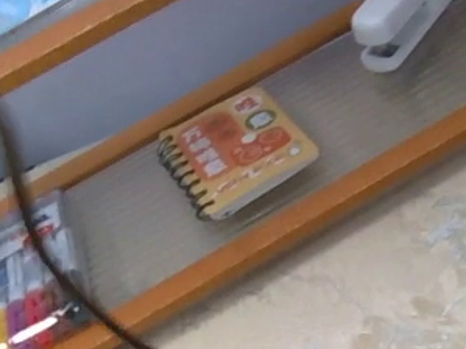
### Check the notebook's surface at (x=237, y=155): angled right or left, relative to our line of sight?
Left.

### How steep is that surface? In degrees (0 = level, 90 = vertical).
2 degrees.

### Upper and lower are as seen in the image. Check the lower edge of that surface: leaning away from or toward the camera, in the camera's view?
Toward.

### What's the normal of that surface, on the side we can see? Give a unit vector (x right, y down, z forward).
(-0.35, -0.73, -0.58)

